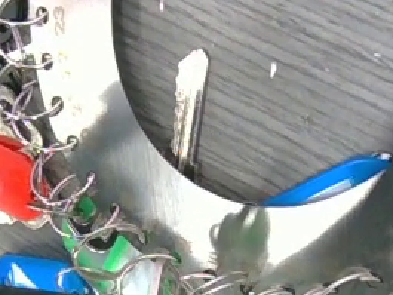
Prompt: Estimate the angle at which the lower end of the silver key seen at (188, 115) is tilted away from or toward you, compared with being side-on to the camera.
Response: away from me by 10 degrees

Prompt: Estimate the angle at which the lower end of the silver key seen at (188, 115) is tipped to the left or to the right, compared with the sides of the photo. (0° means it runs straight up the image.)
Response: to the left by 6 degrees

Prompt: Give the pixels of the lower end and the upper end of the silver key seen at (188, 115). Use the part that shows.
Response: (182, 177) and (195, 49)

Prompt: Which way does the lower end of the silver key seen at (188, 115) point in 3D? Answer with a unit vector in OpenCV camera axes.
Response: [-0.10, 0.97, 0.21]

